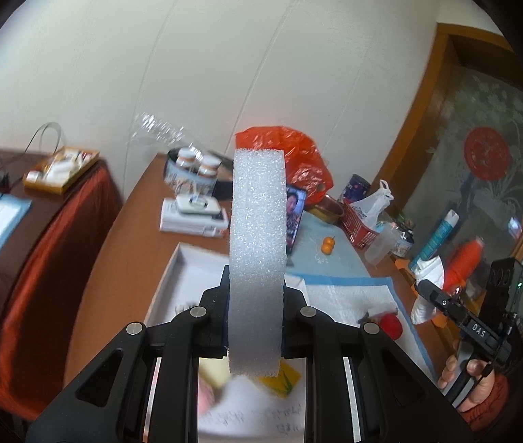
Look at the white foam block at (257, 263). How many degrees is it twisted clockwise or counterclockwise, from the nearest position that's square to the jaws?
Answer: 2° clockwise
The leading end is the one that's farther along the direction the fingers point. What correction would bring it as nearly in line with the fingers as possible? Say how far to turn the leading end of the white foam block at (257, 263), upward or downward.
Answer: Turn it 66° downward
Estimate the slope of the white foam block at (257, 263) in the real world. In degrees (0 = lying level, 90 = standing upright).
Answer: 44°
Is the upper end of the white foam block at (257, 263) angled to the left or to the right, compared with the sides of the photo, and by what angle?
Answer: 2° to the right
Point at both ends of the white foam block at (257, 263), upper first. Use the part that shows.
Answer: (260, 149) and (253, 375)
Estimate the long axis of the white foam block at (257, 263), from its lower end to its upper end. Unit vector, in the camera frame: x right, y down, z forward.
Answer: (0.03, -0.99, 0.16)
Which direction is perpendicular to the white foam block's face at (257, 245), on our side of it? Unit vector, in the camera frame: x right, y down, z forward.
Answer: (0.05, -0.17, -0.99)
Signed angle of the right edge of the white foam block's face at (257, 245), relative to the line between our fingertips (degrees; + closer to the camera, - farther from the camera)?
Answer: 1
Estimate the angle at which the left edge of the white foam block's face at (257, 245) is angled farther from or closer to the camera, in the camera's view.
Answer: 2° closer to the camera
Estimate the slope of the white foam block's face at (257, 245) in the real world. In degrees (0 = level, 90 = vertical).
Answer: 51°
